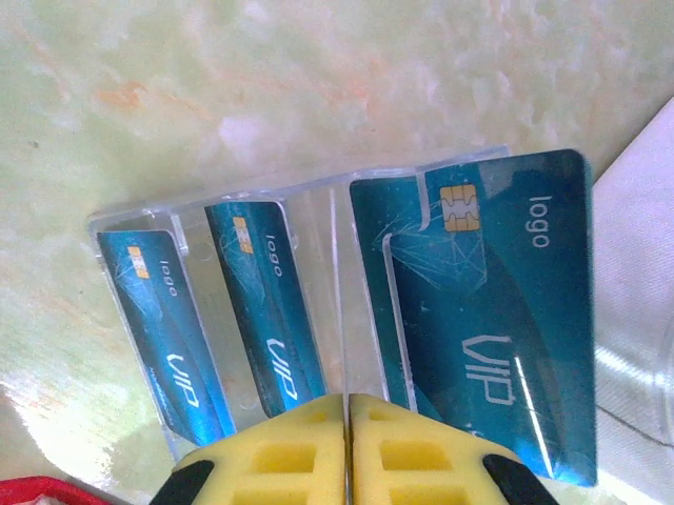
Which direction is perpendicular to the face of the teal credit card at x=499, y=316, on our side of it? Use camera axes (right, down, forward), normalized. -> [-0.48, 0.40, -0.78]
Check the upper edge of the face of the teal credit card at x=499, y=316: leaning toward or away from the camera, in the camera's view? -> toward
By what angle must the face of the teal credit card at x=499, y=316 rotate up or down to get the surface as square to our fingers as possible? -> turn it 2° up
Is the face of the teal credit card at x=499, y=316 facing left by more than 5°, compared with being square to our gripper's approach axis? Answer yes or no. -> yes
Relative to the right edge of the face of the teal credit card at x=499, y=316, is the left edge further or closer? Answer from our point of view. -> further
